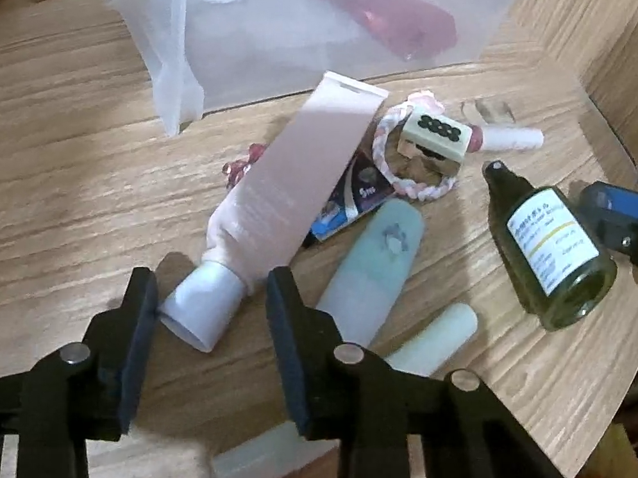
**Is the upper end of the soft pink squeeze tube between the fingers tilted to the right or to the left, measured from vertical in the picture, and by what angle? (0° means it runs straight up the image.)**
Right by 34 degrees.

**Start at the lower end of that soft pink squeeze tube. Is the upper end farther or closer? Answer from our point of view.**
Farther.

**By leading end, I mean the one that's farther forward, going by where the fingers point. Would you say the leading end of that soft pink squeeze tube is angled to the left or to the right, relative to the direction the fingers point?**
Right.

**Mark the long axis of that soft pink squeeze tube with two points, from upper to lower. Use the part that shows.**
(359, 73) and (180, 338)

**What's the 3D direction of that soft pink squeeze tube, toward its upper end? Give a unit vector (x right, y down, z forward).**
x=0.41, y=-0.75, z=0.52

